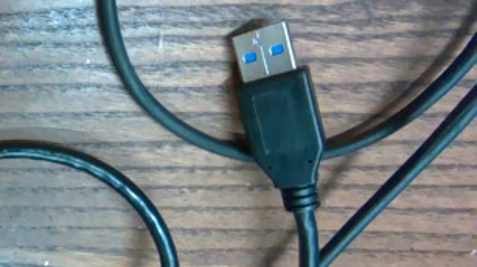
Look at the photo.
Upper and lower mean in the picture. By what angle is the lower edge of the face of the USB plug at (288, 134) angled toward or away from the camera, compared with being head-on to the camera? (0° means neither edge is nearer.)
15 degrees away from the camera.
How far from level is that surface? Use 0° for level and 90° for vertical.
14 degrees.
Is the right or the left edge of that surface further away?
The right edge.
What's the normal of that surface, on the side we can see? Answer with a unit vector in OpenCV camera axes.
x=0.27, y=0.24, z=-0.93
